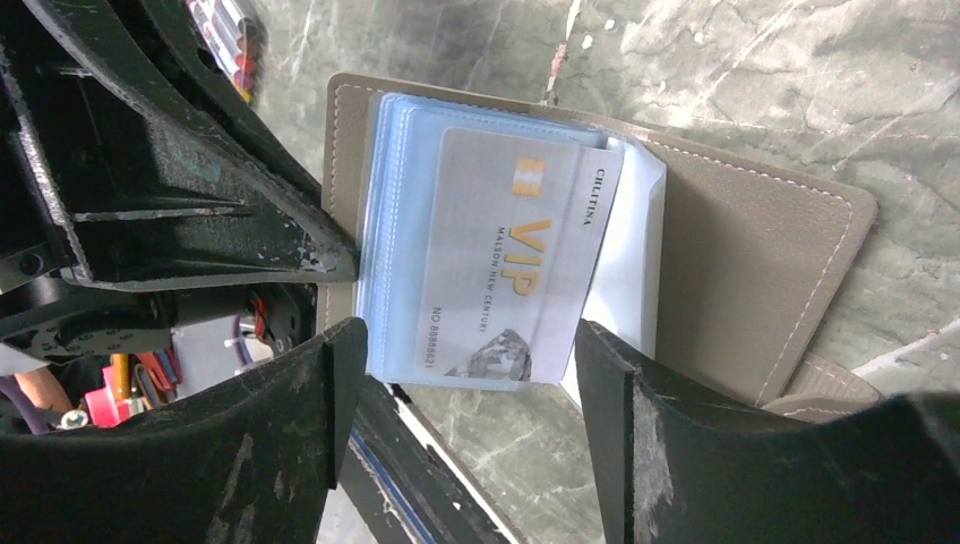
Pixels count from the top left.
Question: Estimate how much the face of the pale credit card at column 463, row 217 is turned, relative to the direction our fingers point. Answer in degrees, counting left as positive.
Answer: 4

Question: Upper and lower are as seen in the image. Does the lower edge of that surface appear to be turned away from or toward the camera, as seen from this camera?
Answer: Away

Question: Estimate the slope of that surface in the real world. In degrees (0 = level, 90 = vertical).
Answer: 44 degrees

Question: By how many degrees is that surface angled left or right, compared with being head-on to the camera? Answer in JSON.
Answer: {"direction": "left", "degrees": 7}

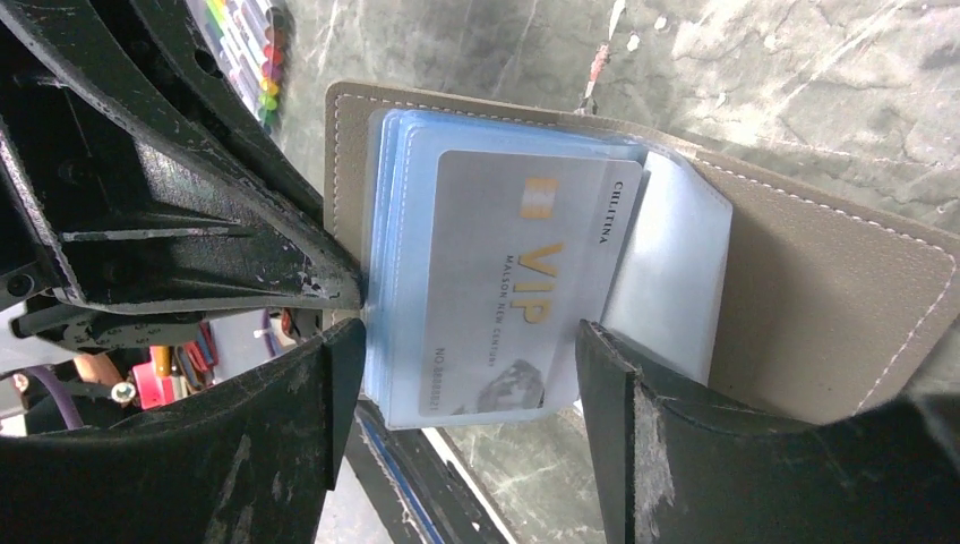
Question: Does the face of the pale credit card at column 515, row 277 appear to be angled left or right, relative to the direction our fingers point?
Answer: Right

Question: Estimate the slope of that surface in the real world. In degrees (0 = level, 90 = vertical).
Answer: 65 degrees

